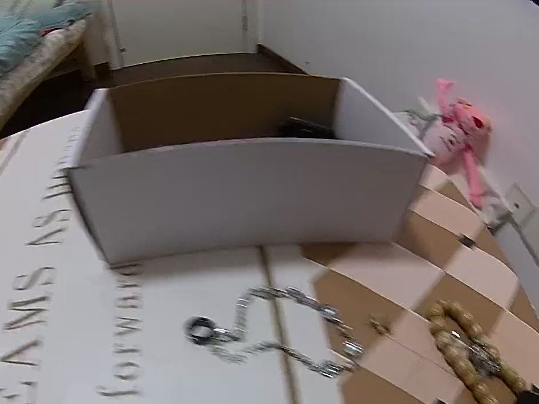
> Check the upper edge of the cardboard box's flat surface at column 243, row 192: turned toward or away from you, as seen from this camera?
toward
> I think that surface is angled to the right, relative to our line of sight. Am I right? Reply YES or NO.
YES
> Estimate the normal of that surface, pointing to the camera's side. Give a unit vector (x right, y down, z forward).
(0.21, 0.63, -0.75)
